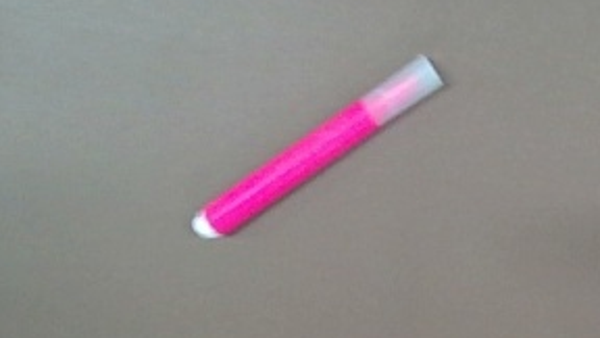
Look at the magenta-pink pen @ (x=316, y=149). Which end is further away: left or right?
left
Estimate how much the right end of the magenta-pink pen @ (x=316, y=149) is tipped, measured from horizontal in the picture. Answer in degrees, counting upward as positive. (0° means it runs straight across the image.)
36
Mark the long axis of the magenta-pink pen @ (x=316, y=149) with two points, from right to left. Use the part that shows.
(x=433, y=65) and (x=198, y=235)
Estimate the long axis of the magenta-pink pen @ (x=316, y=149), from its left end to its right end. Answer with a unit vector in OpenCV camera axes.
x=0.79, y=-0.59, z=-0.17
